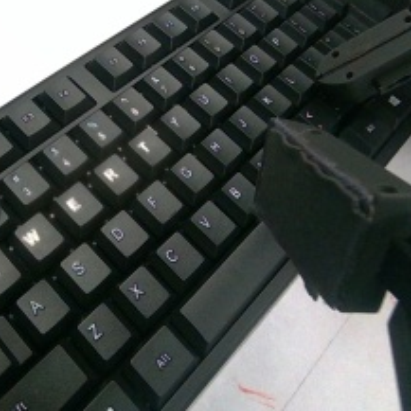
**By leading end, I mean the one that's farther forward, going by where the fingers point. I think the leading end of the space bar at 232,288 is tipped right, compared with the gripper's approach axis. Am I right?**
Yes

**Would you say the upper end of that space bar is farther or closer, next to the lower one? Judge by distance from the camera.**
Farther

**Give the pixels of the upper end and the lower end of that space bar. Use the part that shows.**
277,235 and 188,340

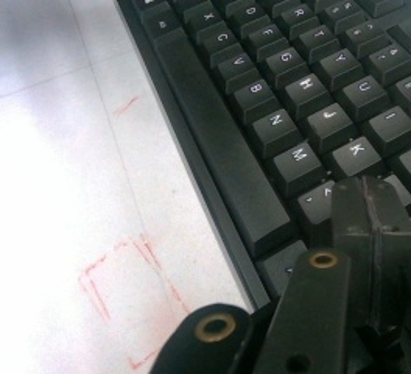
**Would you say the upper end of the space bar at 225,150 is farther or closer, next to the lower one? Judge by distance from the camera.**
Farther

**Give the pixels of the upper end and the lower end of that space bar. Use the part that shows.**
168,40 and 274,247

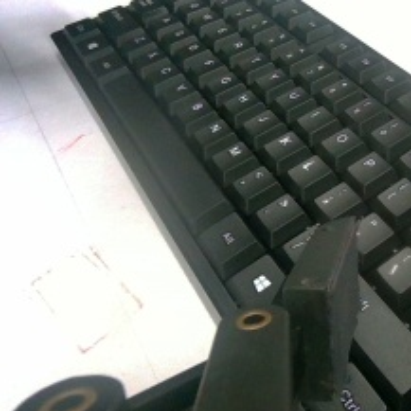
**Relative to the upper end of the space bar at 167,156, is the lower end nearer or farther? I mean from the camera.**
Nearer

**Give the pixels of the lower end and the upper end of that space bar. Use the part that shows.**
214,224 and 113,77

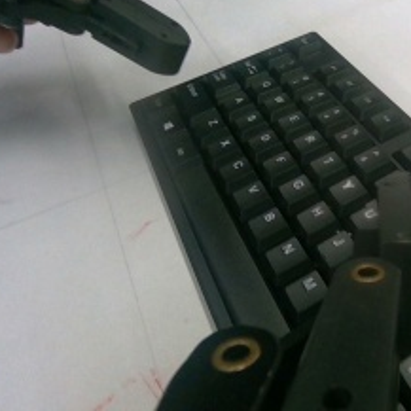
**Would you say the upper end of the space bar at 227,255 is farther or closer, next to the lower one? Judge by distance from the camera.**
Farther

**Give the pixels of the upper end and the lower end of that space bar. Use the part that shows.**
184,165 and 270,344

